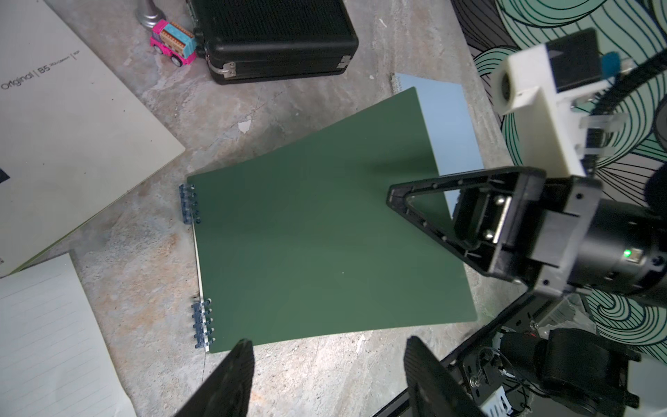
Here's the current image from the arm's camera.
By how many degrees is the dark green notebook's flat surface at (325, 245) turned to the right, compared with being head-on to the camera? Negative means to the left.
-23

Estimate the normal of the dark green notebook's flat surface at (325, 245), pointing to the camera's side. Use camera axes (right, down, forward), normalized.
[-0.36, -0.11, -0.93]

